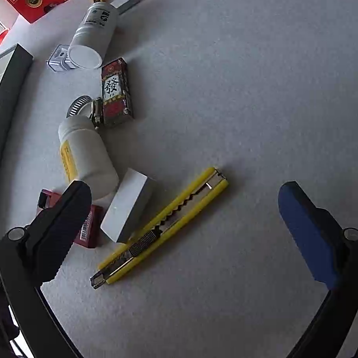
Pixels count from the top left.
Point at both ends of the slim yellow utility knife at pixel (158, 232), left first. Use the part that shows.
(91, 286) and (221, 172)
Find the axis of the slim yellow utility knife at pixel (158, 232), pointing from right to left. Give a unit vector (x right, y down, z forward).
[-0.71, 0.70, 0.12]
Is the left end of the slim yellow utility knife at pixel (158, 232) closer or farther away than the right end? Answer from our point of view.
farther away
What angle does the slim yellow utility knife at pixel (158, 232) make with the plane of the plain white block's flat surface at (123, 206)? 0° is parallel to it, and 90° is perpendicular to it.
7 deg
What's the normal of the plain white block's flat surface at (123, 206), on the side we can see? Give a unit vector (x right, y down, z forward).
[-0.59, -0.31, -0.74]
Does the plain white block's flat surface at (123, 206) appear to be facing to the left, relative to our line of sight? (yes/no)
yes
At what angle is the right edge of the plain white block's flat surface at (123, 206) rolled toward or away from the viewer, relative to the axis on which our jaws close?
35 deg toward
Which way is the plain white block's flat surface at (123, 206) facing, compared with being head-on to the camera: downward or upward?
up
